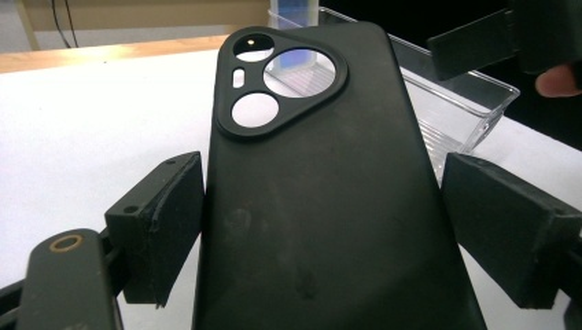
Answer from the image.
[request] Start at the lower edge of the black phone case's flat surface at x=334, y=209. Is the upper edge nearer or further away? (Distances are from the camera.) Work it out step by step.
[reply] Normal (right, down, forward): (-0.08, -0.45, -0.89)
Result: further away
